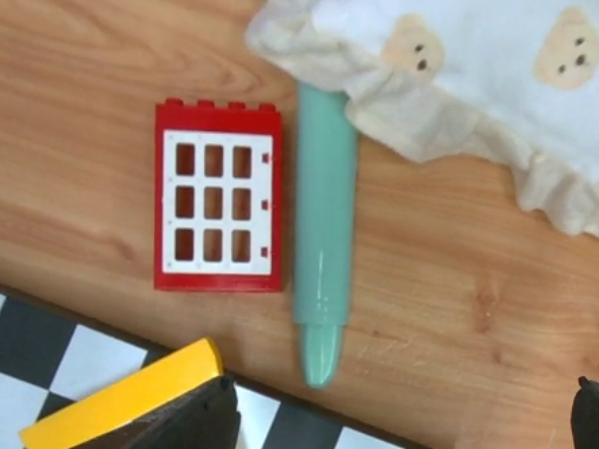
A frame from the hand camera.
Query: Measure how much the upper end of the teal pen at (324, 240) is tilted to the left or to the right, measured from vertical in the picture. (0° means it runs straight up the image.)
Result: to the right by 2°
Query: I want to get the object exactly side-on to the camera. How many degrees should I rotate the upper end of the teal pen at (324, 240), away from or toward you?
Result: turn it toward me by 4°
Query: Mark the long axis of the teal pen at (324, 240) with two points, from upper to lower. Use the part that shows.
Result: (329, 85) and (320, 387)
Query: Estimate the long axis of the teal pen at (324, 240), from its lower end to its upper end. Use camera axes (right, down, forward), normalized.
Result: (0.04, -1.00, 0.09)
